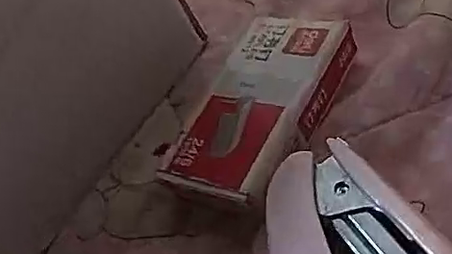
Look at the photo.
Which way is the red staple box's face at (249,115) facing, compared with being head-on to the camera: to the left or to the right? Left
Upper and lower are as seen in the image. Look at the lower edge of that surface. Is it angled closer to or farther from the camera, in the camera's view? Closer
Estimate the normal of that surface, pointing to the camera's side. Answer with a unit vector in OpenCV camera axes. [-0.41, -0.59, -0.69]
